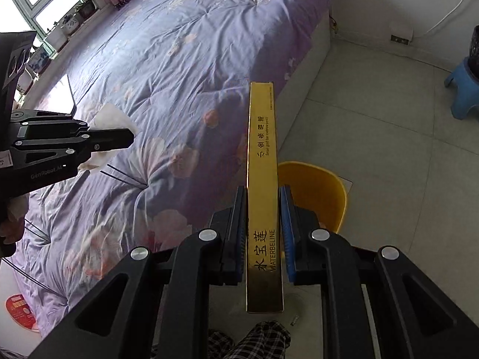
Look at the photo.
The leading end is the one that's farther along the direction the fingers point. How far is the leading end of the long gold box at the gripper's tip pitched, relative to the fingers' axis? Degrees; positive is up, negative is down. 40
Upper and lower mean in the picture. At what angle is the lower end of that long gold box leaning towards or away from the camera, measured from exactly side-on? 25° towards the camera
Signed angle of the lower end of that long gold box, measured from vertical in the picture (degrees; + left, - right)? -1
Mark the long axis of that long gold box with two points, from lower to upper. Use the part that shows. (265, 313) and (263, 81)
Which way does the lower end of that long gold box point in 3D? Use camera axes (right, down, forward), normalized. x=-0.04, y=0.91, z=-0.40
